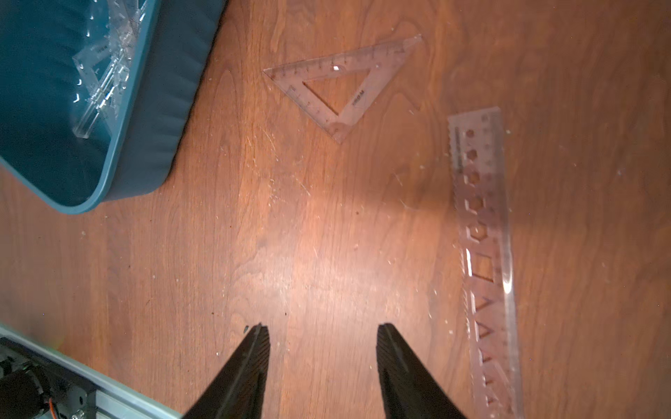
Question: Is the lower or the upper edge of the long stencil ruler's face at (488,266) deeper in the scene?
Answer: the lower edge

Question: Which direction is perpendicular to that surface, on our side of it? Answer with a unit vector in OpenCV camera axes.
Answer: [-0.22, 0.13, -0.97]

